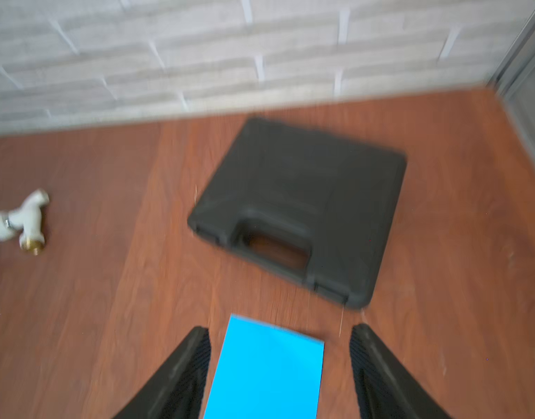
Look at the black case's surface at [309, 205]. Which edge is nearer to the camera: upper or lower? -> Lower
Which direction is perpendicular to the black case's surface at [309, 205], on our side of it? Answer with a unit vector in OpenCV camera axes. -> (-0.21, -0.44, -0.87)
